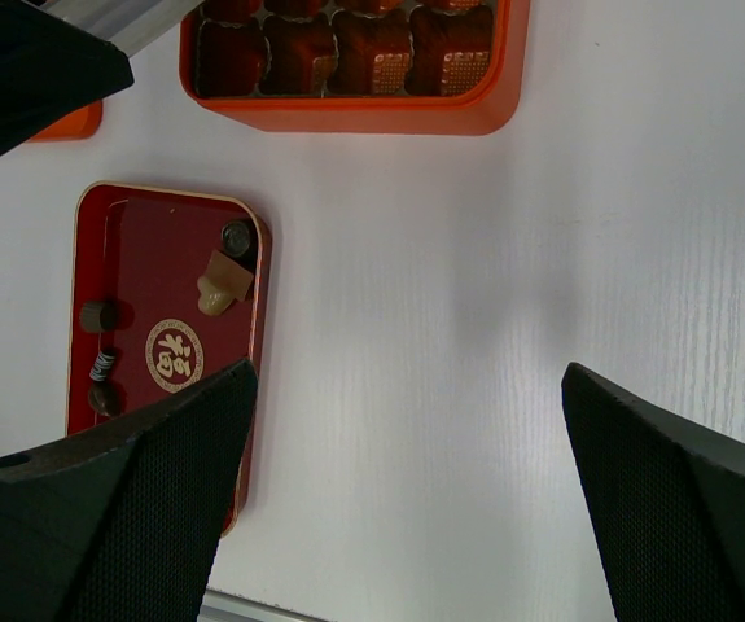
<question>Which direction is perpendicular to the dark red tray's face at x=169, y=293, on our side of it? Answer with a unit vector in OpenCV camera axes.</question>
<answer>(-0.42, 0.08, -0.90)</answer>
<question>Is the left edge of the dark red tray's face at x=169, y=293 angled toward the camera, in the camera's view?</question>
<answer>no</answer>
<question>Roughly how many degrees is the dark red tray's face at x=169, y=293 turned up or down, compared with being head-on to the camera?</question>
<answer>down by 5 deg</answer>
